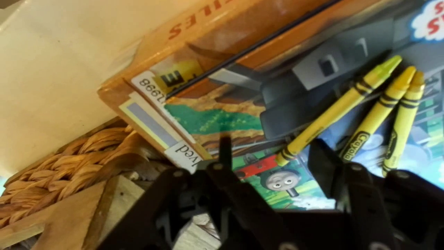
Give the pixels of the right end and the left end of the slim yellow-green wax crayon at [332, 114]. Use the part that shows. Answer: [400, 56] and [276, 162]
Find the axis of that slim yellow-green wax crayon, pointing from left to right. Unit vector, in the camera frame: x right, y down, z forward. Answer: (0.52, -0.64, -0.57)
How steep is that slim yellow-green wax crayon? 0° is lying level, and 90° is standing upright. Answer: 1°
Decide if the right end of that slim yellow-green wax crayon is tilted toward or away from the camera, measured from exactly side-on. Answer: Toward
